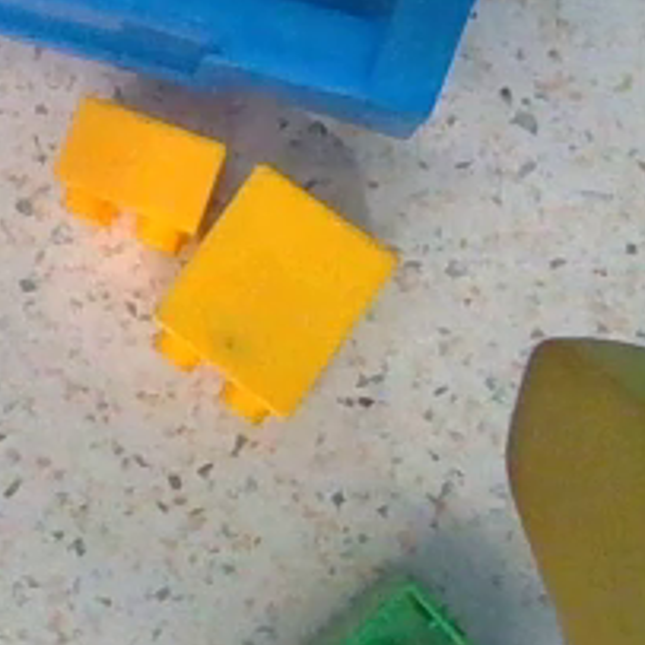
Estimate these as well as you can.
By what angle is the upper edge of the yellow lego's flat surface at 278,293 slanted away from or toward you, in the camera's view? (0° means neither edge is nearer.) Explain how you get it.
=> Normal (right, down, forward): x=0.07, y=0.00, z=-1.00
Result: 1° away from me
